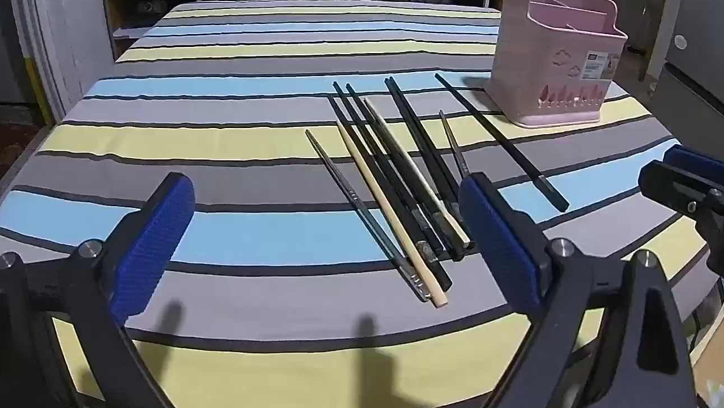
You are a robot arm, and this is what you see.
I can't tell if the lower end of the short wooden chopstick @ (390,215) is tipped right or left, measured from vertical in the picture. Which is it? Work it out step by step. Ends: lower (443,305); upper (337,122)
Result: right
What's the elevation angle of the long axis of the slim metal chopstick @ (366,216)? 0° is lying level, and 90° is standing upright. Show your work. Ends: lower (428,299); upper (306,130)
Axis, upper to lower (right, down, forward): (0.49, 0.68, -0.54)
Up: (0.08, -0.66, -0.75)
Result: 0°
